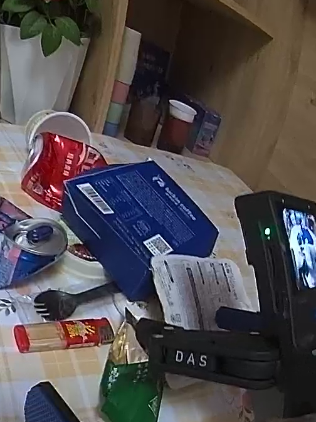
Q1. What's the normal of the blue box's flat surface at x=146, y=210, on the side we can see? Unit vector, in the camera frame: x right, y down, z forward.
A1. x=0.48, y=-0.69, z=-0.54

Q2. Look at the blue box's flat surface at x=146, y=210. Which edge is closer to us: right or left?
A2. the left edge

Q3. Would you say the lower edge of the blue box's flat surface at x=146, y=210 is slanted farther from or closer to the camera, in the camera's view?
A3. closer to the camera

